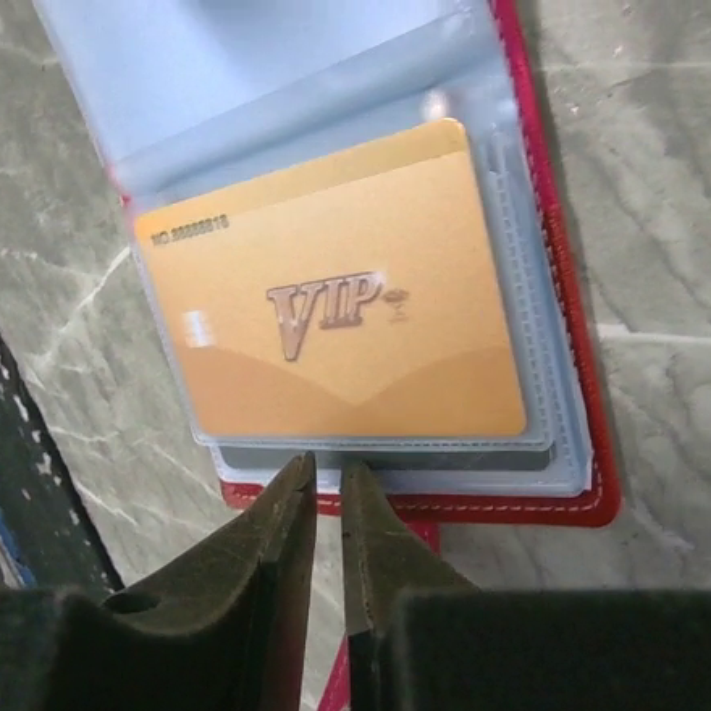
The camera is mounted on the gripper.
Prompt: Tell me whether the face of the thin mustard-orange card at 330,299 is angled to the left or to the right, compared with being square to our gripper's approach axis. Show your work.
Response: Normal (right, down, forward): (-0.54, 0.29, -0.79)
Fingers: (0.00, -0.74, 0.68)
Result: left

